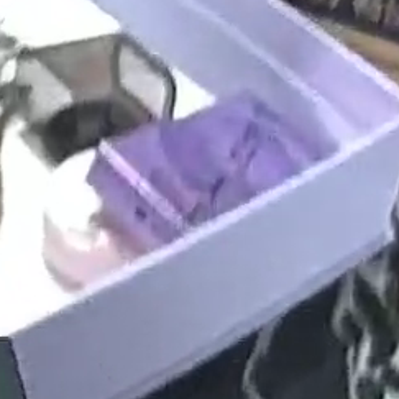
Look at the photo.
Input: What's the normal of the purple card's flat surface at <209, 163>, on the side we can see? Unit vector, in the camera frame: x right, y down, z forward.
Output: x=0.42, y=-0.70, z=-0.58
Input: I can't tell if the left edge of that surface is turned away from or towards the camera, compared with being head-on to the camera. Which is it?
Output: towards
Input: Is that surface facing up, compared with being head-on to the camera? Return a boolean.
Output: true
